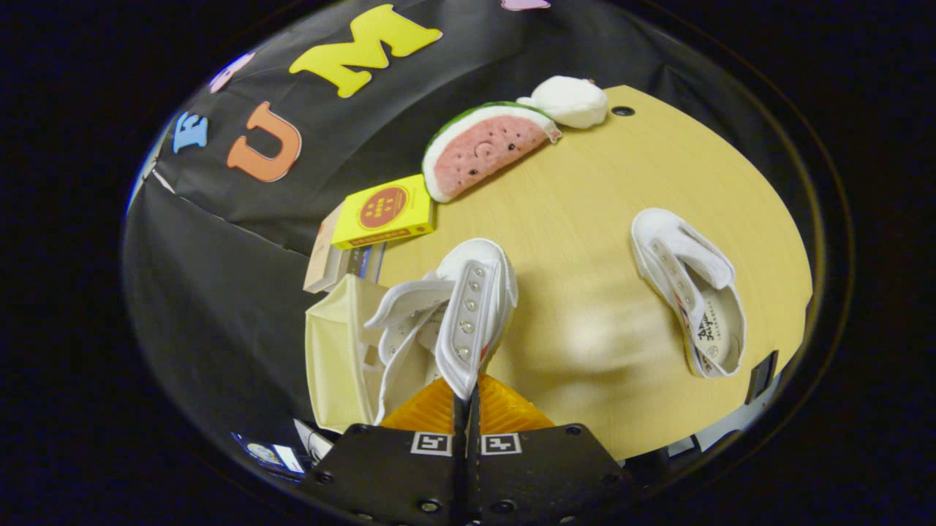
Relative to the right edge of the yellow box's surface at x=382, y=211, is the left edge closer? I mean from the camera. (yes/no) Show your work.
Normal (right, down, forward): [-0.23, -0.38, -0.90]
Result: No.
